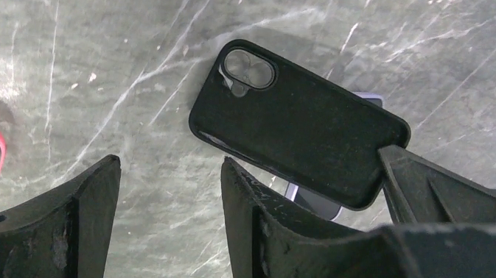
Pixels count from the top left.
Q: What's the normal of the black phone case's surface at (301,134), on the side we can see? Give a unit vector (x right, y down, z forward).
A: x=0.12, y=0.18, z=-0.98
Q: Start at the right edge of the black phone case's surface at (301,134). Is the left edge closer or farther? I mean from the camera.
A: closer
